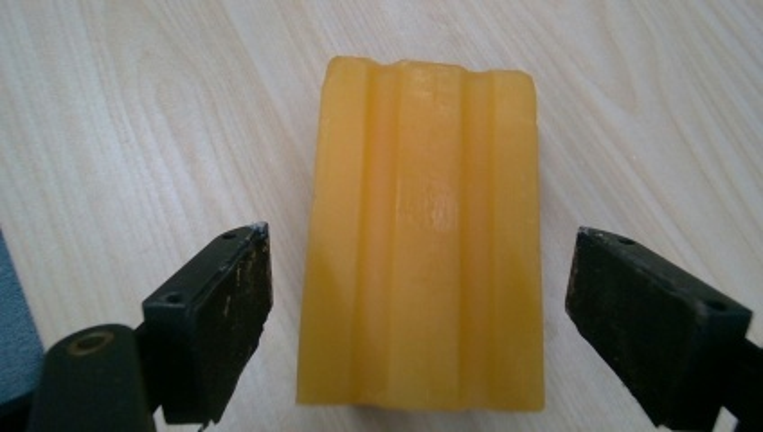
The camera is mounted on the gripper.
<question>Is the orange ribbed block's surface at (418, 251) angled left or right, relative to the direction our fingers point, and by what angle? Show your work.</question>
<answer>Normal (right, down, forward): [0.05, -0.17, -0.98]
Fingers: [-0.01, -0.31, 0.95]
Result: 3° right</answer>
